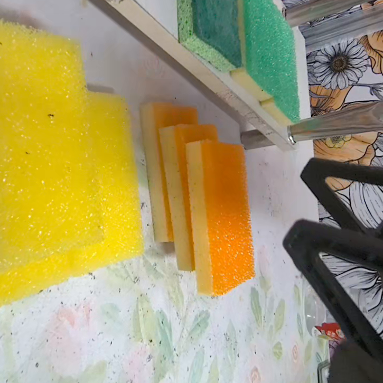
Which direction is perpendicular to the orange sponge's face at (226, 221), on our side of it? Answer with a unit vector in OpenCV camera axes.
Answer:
[0.78, -0.08, -0.62]
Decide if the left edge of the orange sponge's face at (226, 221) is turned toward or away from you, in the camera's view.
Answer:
toward
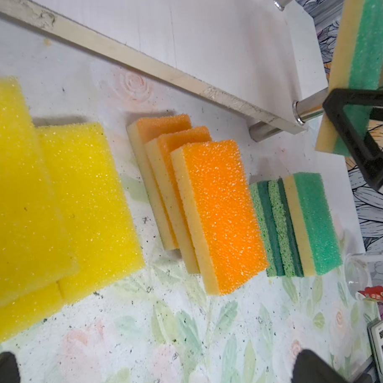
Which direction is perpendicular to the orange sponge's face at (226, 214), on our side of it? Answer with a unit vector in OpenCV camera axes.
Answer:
[0.65, -0.22, -0.73]
